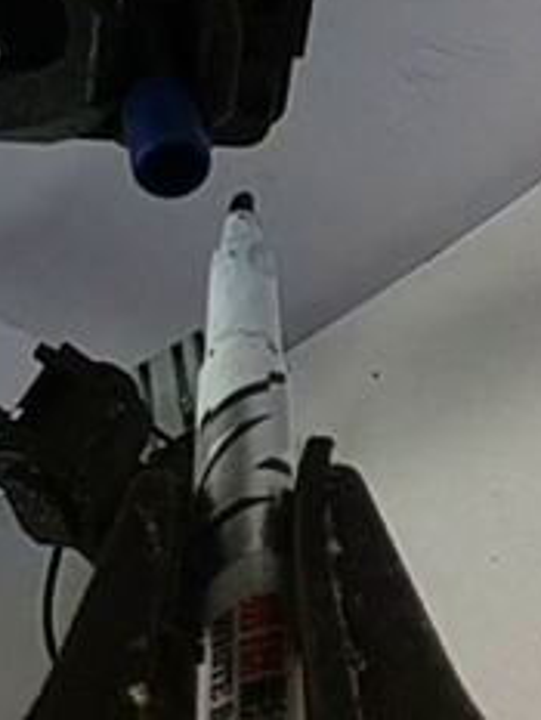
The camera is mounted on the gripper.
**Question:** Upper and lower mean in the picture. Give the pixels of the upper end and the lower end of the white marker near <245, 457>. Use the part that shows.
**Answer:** <240, 196> and <249, 719>

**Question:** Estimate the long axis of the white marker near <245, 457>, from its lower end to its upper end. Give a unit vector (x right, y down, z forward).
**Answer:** [-0.03, -0.63, 0.78]

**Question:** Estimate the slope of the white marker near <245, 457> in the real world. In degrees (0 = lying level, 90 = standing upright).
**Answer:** 1 degree

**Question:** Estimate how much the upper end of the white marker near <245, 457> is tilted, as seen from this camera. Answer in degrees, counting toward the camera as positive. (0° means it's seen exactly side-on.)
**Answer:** -50

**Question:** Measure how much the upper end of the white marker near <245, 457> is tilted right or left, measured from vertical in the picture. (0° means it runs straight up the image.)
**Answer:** 1 degree left

